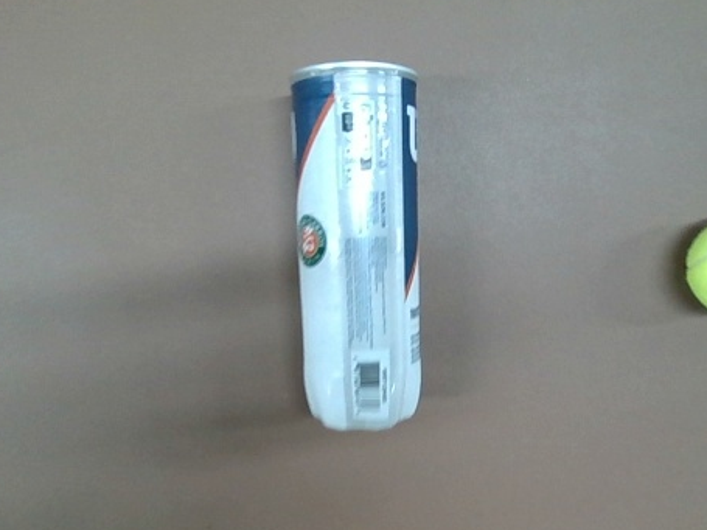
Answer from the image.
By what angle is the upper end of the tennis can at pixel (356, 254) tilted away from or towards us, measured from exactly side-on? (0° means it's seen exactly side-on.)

4 degrees towards us.

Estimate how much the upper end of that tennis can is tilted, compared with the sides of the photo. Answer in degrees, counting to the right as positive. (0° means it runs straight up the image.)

-2

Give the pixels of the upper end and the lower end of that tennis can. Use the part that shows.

(348, 61) and (364, 430)

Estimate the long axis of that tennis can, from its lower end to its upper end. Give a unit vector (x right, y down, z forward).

(-0.04, -1.00, -0.08)

